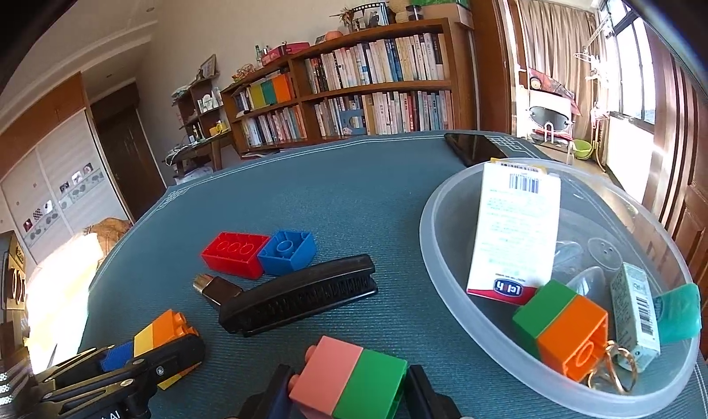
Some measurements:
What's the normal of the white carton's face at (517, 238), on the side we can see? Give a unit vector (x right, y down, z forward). [-0.48, -0.14, -0.86]
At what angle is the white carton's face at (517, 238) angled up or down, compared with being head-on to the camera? 4° up
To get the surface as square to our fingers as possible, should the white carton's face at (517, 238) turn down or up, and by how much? turn it 5° down
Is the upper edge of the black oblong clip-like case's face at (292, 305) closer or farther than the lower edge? closer
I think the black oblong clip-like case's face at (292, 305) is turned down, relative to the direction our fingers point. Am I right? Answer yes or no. yes
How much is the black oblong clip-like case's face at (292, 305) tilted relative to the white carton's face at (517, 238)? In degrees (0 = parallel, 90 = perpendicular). 56°
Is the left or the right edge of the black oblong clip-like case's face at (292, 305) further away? right
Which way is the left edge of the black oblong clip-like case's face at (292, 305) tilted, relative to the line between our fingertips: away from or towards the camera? towards
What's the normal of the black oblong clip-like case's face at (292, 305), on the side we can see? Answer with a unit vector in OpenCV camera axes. [0.29, 0.40, -0.87]
